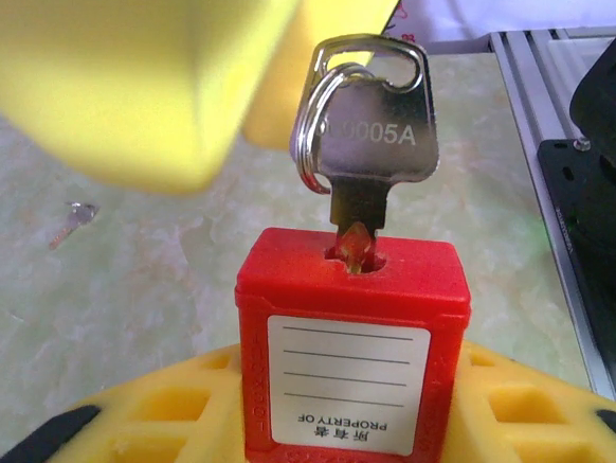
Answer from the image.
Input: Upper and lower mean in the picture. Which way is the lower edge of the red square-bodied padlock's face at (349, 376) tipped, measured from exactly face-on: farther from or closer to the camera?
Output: farther from the camera
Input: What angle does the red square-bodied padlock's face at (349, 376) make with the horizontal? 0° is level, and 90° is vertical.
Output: 56 degrees
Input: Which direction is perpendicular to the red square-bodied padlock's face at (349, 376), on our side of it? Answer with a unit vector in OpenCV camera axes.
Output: [-0.16, 0.31, -0.94]
